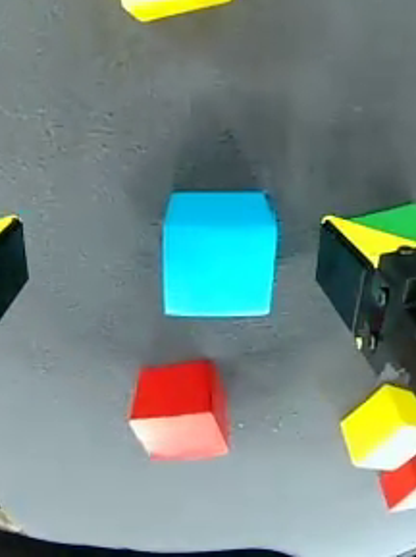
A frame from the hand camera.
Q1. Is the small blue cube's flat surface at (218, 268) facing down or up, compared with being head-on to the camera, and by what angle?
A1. down by 26 degrees

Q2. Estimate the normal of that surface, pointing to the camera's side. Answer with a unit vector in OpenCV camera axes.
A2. (-0.02, 0.46, -0.89)

